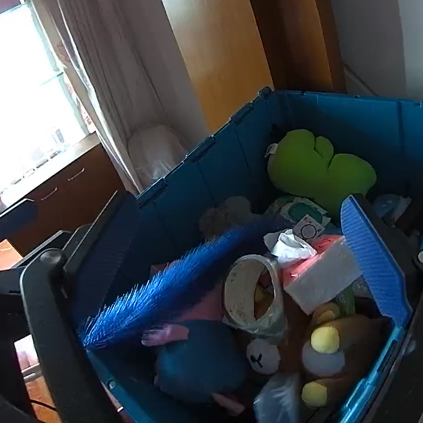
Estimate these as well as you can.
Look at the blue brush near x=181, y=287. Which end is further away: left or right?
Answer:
The right end.
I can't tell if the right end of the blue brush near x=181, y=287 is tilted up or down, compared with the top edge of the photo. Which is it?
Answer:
Up.
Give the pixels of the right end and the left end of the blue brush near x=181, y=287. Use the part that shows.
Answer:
x=271, y=213 and x=87, y=350
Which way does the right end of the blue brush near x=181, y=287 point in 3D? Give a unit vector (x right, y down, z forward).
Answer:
(0.72, -0.52, 0.46)
